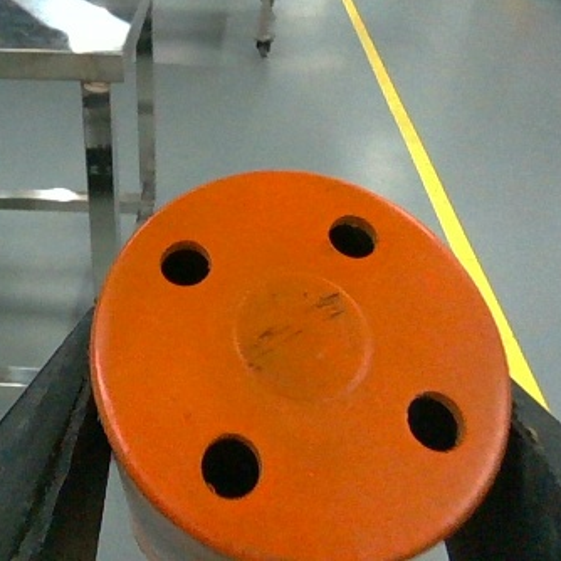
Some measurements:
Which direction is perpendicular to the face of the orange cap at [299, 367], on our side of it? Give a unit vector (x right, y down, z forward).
(0.11, -0.29, -0.95)
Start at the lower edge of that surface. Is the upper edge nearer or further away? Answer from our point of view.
Further away
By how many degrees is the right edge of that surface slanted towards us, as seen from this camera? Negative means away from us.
-8
